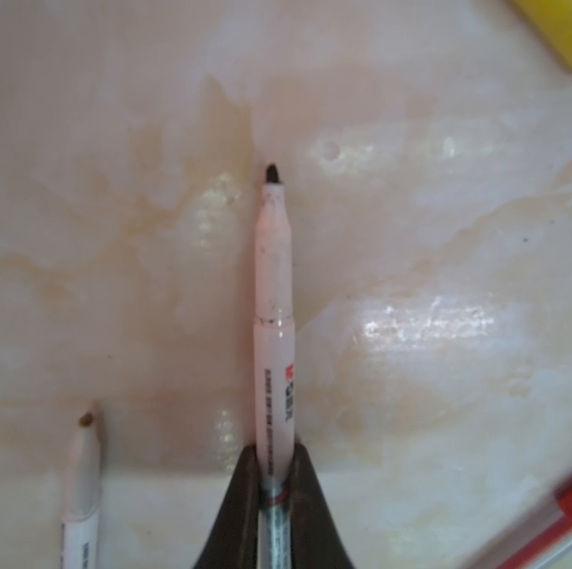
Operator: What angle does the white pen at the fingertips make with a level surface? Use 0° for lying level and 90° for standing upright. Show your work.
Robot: Ends: lower (275, 568); upper (273, 164)
Axis, upper to lower (right, down, forward): [0.00, 0.97, 0.24]
Up: [0.04, 0.35, -0.94]
Result: 6°.
